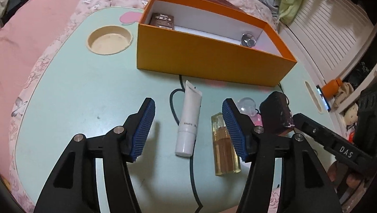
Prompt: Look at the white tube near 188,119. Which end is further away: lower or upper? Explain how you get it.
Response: Ends: lower 182,157; upper 194,81
Axis, upper to lower (right, down, forward): x=-0.13, y=0.84, z=-0.52
Result: upper

